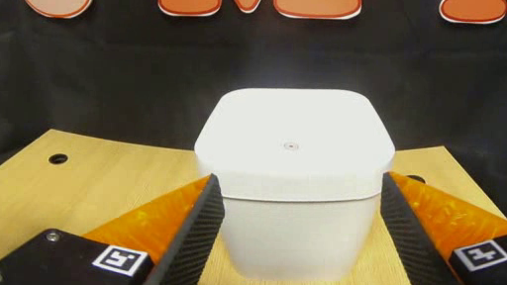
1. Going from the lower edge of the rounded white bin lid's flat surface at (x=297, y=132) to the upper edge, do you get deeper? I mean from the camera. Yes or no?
yes
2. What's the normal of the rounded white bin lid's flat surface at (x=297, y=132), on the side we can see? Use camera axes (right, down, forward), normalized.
x=-0.02, y=-0.83, z=-0.56
